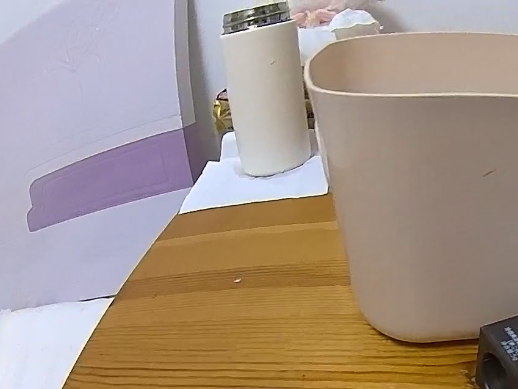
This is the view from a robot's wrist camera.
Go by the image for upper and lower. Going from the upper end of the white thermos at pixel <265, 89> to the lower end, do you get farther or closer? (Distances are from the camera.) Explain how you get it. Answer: Ends: lower <278, 173>; upper <255, 6>
Axis, upper to lower (right, down, forward): [0.22, 0.89, 0.41]
Result: farther
